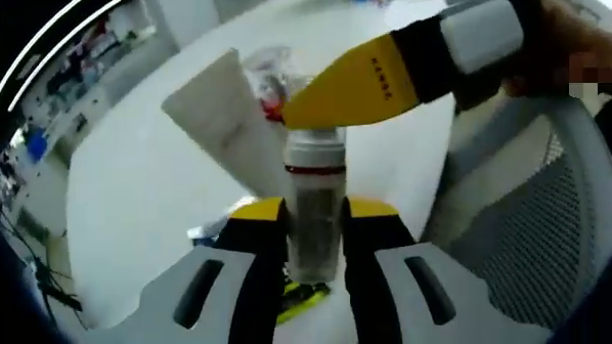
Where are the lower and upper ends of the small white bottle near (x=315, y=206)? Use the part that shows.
(x=310, y=283) and (x=319, y=127)
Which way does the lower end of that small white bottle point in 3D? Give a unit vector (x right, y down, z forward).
(-0.03, 0.93, 0.38)
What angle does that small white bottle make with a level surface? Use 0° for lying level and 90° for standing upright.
52 degrees
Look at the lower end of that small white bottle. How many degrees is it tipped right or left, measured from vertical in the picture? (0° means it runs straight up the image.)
Left by 3 degrees
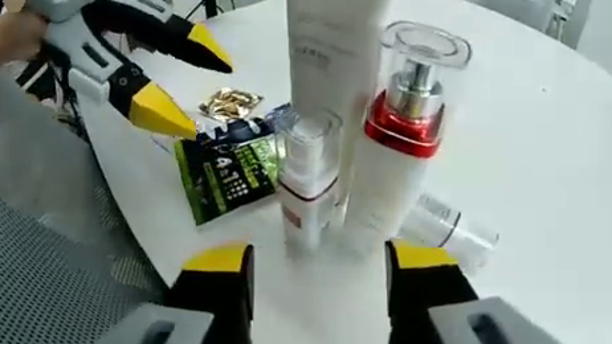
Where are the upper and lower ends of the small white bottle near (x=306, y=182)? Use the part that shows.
(x=310, y=110) and (x=303, y=253)
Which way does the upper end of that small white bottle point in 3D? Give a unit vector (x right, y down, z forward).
(0.03, -0.72, -0.69)
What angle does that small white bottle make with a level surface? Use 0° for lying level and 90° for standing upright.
83 degrees
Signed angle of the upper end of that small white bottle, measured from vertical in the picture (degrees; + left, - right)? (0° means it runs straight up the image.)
-3
